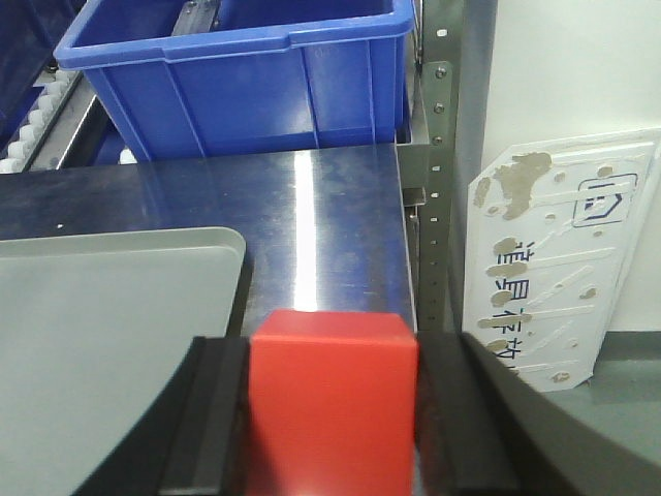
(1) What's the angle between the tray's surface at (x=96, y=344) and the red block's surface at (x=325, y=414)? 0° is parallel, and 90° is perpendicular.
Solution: 56°
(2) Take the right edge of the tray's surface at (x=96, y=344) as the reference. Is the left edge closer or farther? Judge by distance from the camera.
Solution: Farther
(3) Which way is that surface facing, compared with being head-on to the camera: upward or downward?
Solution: Up
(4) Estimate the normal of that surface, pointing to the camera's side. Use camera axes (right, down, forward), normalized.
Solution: (-0.15, -0.70, -0.70)
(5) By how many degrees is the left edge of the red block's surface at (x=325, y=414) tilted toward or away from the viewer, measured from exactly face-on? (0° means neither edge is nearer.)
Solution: 2° toward
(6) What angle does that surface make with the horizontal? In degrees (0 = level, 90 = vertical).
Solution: 58°
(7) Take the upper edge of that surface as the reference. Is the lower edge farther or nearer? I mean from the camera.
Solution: Farther
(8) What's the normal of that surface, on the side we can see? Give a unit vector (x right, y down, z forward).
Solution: (0.04, 0.17, -0.98)
